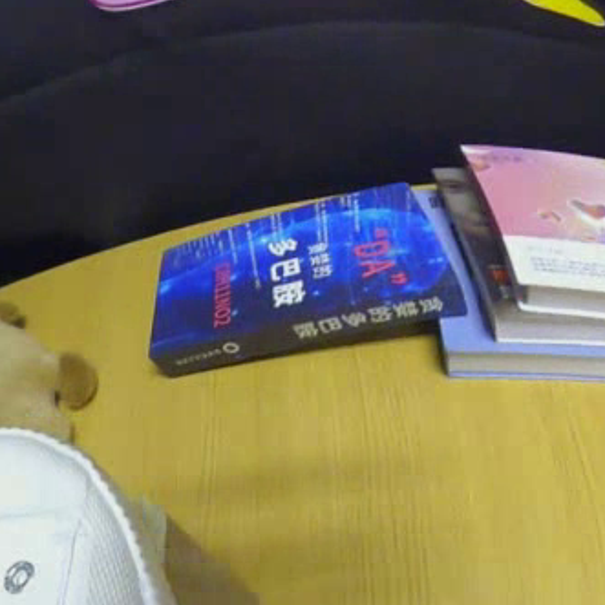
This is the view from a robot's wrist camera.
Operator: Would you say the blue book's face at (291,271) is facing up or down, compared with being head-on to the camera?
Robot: Up.
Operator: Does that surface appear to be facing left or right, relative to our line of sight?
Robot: Left.
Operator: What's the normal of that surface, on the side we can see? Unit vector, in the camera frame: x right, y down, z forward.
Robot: x=-0.38, y=-0.68, z=-0.63
